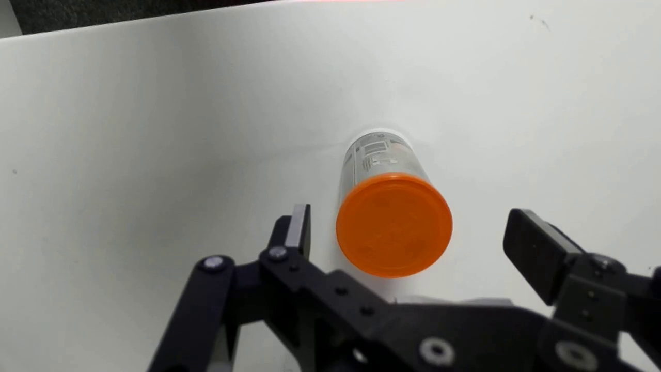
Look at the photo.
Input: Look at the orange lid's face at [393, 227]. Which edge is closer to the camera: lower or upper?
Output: the upper edge
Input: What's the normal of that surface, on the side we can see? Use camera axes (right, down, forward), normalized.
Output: x=-0.08, y=0.39, z=-0.92
